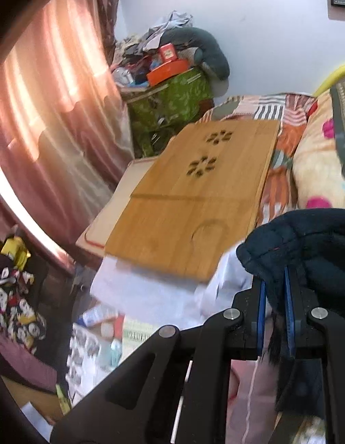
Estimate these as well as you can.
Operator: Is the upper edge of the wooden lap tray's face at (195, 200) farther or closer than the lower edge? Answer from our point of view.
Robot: Farther.
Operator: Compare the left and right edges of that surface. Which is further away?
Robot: The left edge.
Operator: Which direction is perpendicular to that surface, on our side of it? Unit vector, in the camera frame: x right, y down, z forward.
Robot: [-0.42, -0.59, -0.69]
